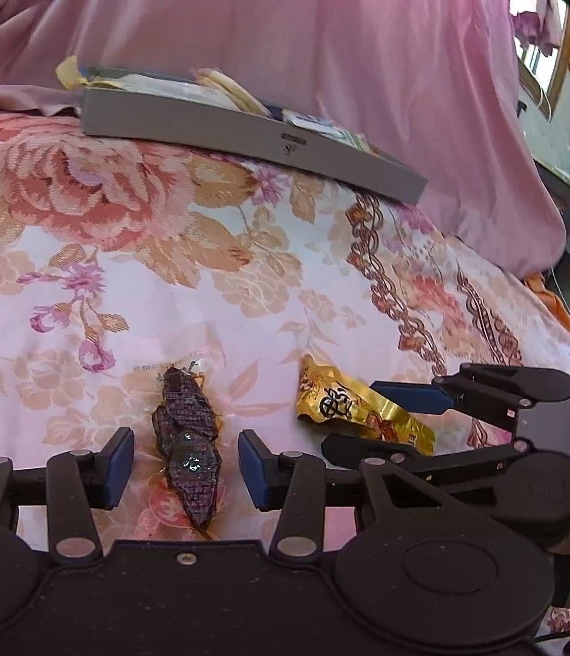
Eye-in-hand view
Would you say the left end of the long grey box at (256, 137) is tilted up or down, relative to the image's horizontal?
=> Up
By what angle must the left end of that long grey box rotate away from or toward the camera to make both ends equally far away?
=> Turn it 30 degrees away from the camera
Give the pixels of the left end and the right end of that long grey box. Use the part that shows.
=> (81, 110) and (422, 196)
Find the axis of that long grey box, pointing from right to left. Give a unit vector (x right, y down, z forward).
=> [-0.84, -0.03, -0.54]
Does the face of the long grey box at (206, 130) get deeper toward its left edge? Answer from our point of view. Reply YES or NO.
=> NO
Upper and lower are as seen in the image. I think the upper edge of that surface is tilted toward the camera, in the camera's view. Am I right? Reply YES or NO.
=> YES
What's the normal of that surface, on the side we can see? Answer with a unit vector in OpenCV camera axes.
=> [0.33, 0.75, -0.57]
